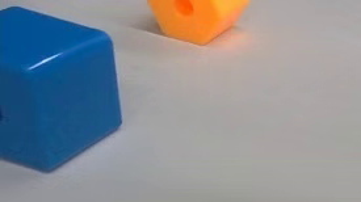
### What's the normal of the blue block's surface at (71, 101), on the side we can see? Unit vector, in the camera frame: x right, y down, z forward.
[0.83, 0.25, -0.51]

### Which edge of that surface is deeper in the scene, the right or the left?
the right edge

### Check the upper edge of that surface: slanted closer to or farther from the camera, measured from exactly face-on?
closer to the camera

